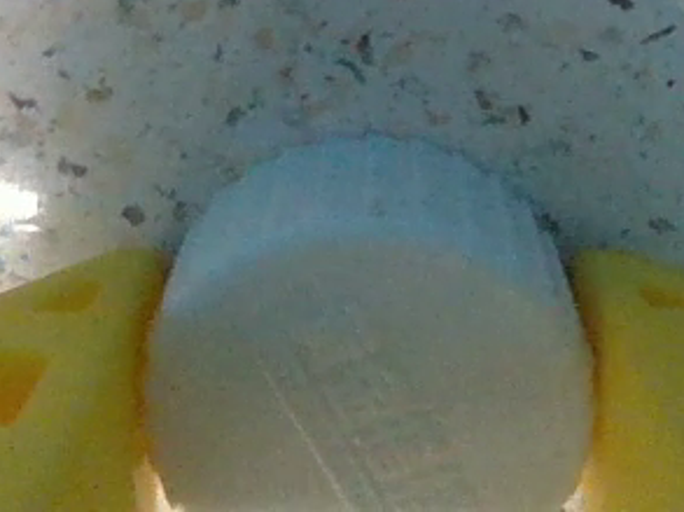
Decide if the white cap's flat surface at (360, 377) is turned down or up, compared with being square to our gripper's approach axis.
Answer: up
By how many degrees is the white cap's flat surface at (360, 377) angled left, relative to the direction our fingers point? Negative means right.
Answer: 1
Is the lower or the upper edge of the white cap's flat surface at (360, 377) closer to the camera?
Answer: the upper edge
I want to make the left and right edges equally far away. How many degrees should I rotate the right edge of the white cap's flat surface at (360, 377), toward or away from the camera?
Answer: turn it 2 degrees away from the camera
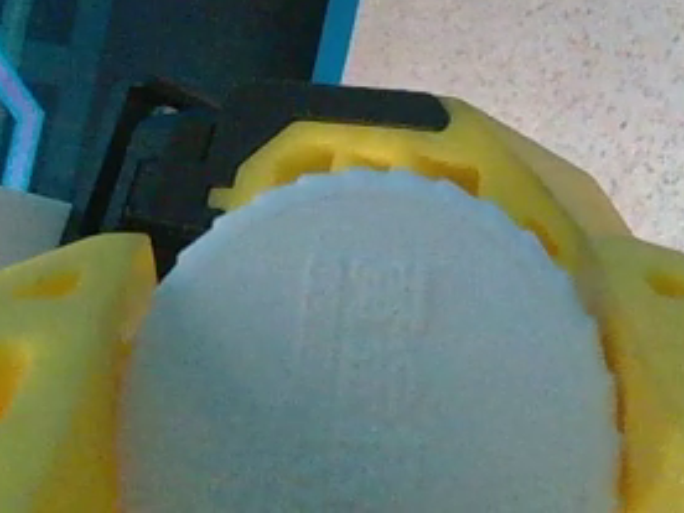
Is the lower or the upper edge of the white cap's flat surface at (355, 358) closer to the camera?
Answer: the lower edge
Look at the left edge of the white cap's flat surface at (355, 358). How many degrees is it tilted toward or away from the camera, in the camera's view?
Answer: 2 degrees away from the camera
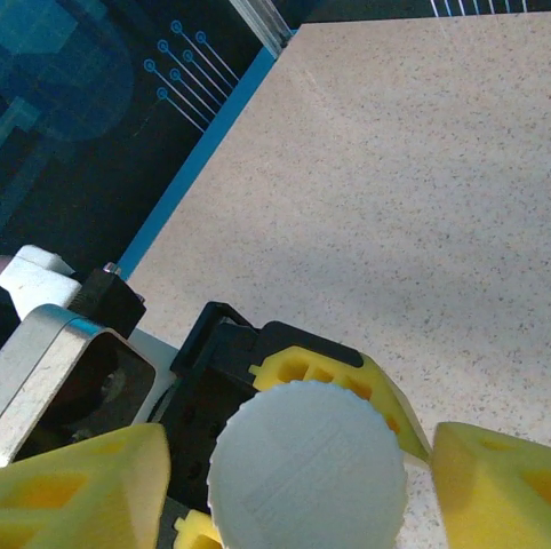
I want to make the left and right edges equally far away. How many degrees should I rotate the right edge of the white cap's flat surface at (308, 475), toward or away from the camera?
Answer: turn it 1 degree away from the camera
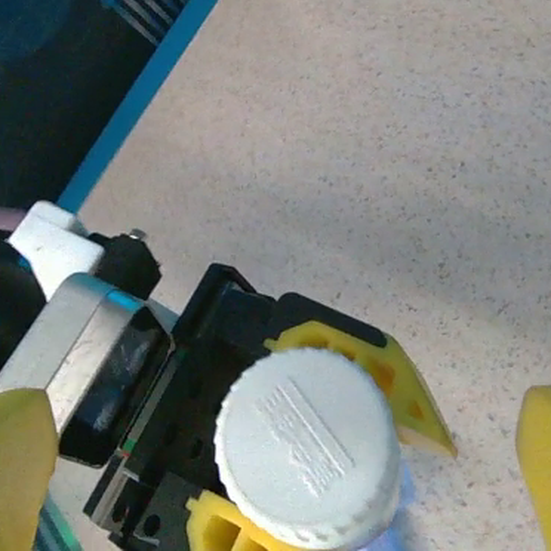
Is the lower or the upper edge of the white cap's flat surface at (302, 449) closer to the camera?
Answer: the lower edge
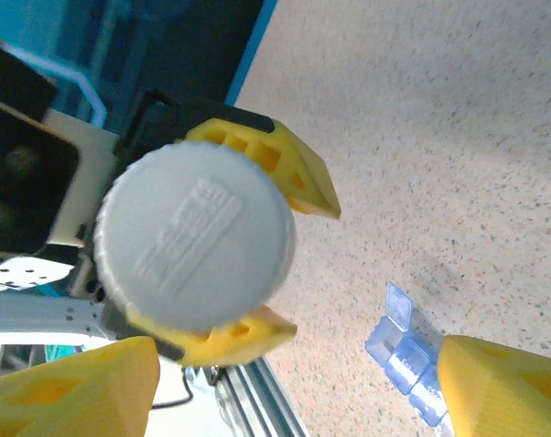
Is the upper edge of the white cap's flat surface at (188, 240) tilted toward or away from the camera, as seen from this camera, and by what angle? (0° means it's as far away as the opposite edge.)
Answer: 1 degree away from the camera
